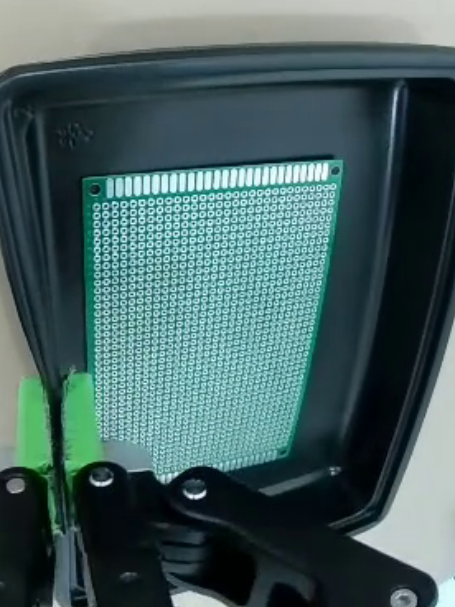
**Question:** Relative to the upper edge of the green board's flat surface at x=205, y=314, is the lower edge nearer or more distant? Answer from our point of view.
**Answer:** more distant

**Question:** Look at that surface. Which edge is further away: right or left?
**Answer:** right

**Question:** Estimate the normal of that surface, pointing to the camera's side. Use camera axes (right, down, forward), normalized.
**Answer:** (0.40, 0.49, -0.78)

